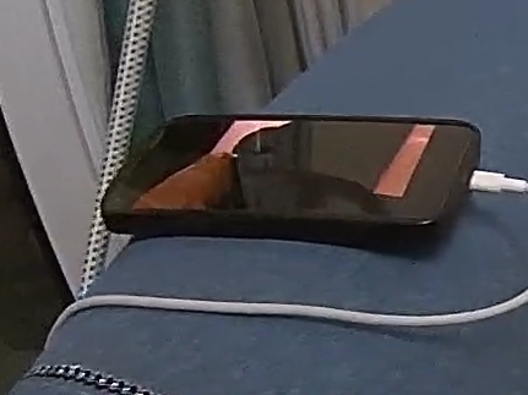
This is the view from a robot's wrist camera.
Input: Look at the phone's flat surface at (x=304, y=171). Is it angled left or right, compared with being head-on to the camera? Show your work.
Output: Normal (right, down, forward): (-0.20, -0.80, -0.56)
Result: left
